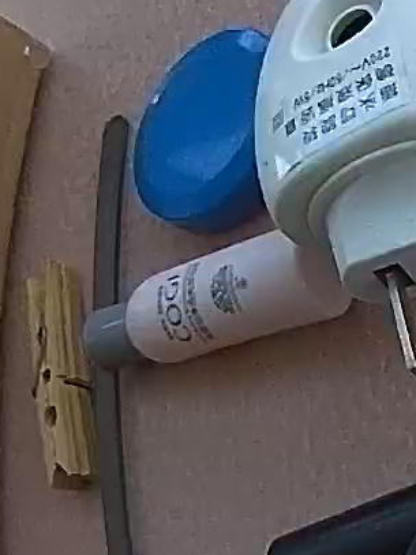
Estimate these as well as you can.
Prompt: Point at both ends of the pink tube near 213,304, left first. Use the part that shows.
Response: 87,350 and 341,261

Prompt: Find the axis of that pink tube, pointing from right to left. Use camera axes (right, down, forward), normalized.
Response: (-0.69, 0.24, 0.68)

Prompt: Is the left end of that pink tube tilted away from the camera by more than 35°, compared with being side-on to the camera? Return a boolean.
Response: true

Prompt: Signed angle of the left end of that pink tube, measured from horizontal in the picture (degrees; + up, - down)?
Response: -19

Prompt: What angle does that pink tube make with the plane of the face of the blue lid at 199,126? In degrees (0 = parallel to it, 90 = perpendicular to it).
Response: 4°

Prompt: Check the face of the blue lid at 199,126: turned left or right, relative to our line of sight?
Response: left

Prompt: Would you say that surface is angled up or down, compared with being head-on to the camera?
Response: up

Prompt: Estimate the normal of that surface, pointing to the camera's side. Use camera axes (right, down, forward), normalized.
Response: (-0.67, -0.25, -0.70)

